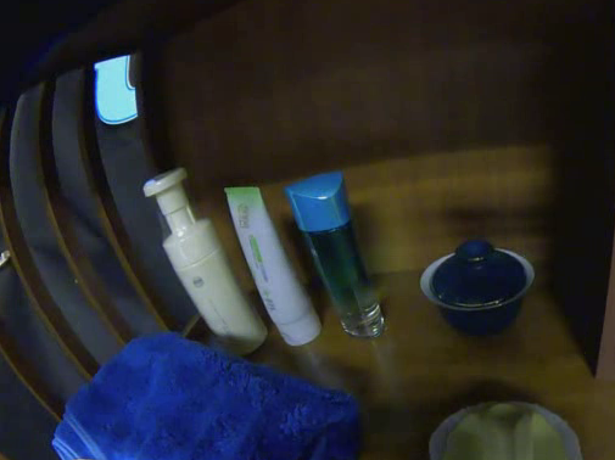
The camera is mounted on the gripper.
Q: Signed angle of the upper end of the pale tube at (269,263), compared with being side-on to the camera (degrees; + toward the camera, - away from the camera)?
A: 18
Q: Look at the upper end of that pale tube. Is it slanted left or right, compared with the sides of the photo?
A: Left
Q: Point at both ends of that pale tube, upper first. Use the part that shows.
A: (238,183) and (307,342)
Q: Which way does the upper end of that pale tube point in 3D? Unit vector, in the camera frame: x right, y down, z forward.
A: x=-0.32, y=-0.91, z=-0.25
